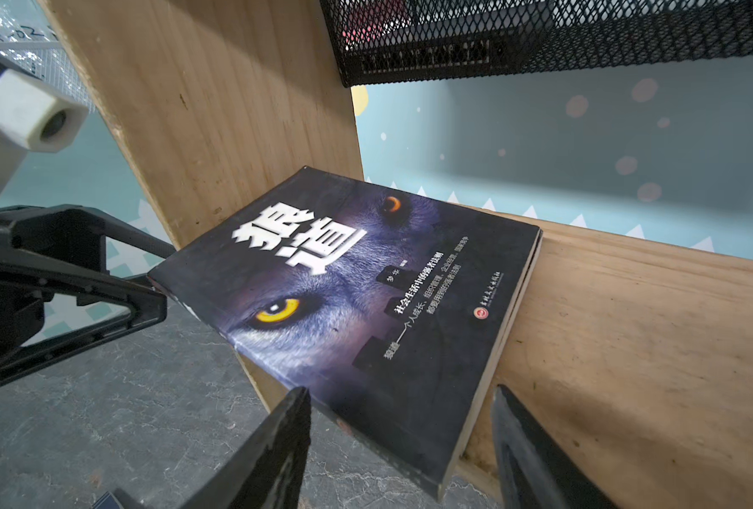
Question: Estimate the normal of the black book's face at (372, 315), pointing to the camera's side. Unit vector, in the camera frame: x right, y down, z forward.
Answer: (-0.13, -0.74, -0.66)

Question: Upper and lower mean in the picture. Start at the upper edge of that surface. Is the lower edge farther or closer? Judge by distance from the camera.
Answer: closer

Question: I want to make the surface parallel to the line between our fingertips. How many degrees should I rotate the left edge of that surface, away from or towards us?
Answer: turn it towards us by 5 degrees

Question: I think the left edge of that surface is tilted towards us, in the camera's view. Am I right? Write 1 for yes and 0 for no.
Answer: 0

